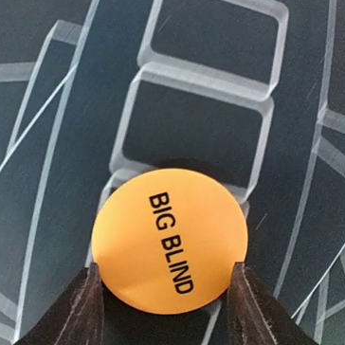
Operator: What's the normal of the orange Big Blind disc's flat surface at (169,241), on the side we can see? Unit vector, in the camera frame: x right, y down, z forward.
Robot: (0.08, 0.08, -0.99)
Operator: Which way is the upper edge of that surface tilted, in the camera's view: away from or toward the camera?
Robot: toward the camera
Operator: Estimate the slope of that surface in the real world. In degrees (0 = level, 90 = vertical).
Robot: 1 degree
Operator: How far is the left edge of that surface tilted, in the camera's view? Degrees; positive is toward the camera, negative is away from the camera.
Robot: 4
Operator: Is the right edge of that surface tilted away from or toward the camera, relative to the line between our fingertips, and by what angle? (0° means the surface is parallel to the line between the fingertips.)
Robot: away from the camera by 4 degrees
